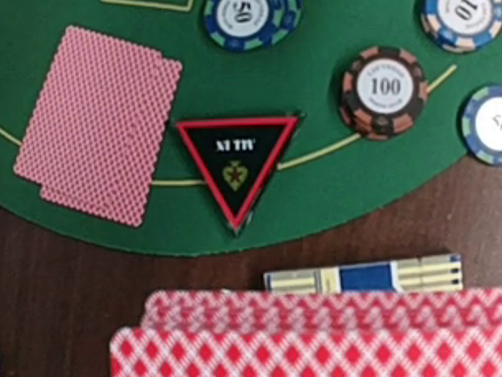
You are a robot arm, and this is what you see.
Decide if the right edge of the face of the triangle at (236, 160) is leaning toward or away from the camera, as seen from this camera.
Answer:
Toward.
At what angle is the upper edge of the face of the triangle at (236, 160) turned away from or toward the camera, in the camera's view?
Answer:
Away by 6 degrees.
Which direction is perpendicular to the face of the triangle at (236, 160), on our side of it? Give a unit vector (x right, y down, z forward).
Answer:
[-0.19, -0.05, -0.98]
